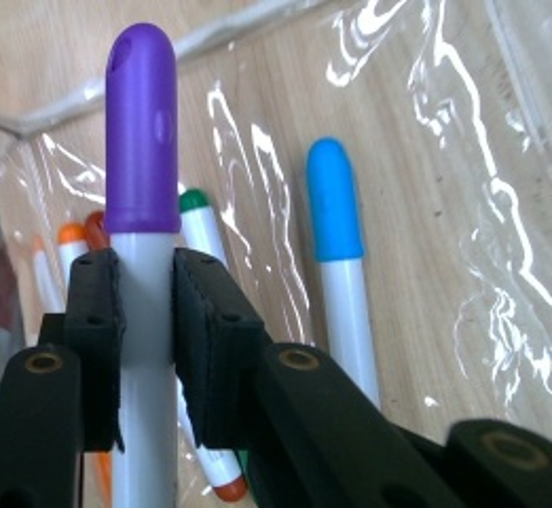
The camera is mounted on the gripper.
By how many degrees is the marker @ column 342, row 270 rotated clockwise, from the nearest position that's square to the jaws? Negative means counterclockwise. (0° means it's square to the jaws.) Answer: -8
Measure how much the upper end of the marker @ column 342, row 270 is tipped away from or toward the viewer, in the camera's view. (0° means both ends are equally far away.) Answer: 3° toward the viewer.
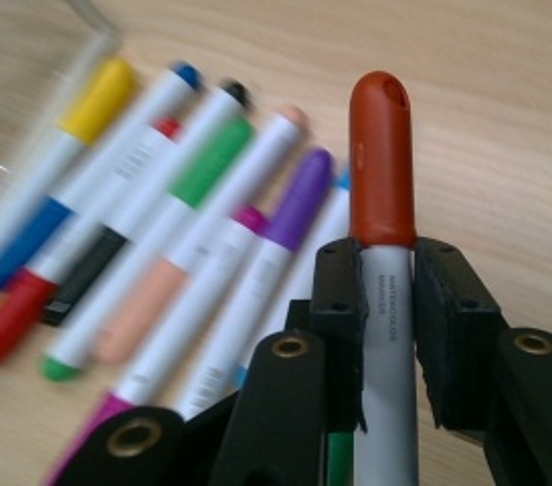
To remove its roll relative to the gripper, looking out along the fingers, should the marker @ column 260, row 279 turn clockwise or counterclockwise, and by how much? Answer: Turn it 29° counterclockwise.
